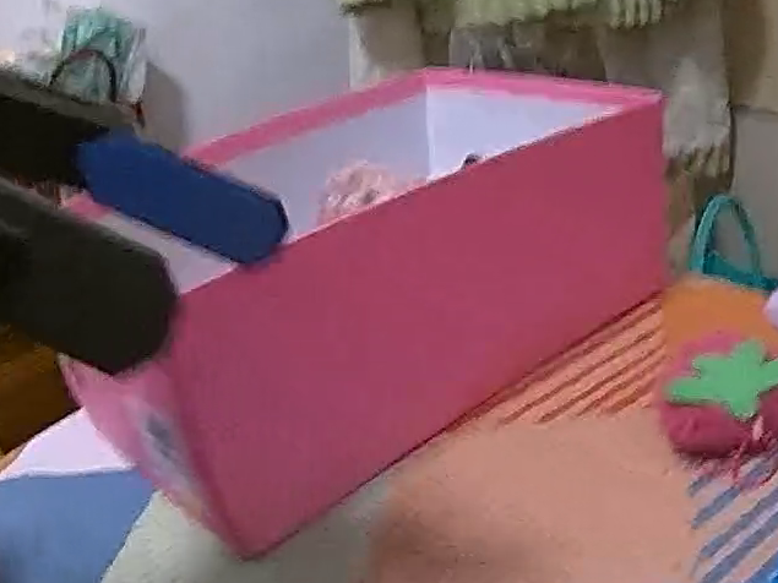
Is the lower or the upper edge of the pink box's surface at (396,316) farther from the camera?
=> Lower.
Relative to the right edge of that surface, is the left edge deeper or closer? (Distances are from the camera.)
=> Closer.
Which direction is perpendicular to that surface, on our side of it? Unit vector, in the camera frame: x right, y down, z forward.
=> x=0.60, y=0.21, z=-0.77
